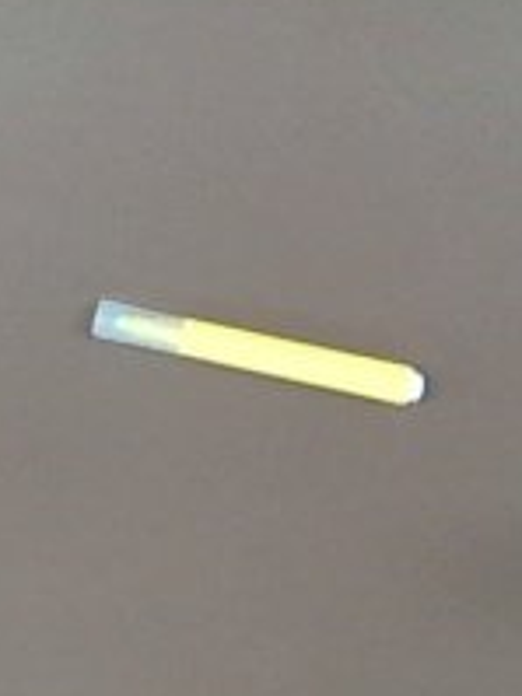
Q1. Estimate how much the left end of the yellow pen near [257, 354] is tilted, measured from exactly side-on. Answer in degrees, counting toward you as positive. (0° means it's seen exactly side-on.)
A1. -2

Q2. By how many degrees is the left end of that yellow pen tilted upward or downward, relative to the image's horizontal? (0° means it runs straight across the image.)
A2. Upward by 12°

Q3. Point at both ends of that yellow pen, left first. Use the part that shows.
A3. [92, 317] and [426, 390]

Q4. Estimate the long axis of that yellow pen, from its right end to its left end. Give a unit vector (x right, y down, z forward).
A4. [-0.98, -0.21, 0.03]

